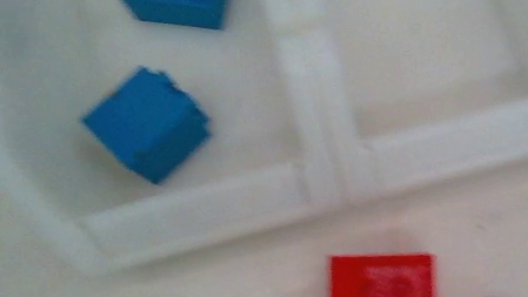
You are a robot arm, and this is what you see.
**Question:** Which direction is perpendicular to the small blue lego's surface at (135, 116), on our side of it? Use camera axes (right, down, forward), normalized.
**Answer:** (-0.21, -0.33, -0.92)

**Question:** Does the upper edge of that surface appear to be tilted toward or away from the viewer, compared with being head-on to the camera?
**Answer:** Away from the viewer

